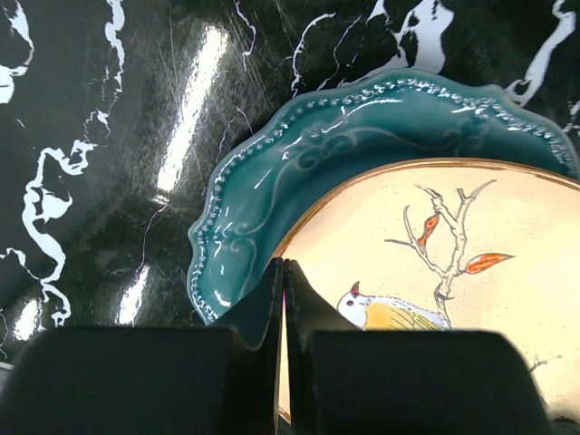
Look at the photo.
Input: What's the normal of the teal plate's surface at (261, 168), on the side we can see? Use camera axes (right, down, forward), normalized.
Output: [0.12, 0.51, -0.85]
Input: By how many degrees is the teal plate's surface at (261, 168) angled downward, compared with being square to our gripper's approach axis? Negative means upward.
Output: -18
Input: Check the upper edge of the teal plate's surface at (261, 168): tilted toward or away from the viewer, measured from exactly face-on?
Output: Toward the viewer.
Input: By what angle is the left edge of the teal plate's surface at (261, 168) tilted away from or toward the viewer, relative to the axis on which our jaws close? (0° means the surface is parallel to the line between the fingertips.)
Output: Toward the viewer by 7 degrees.
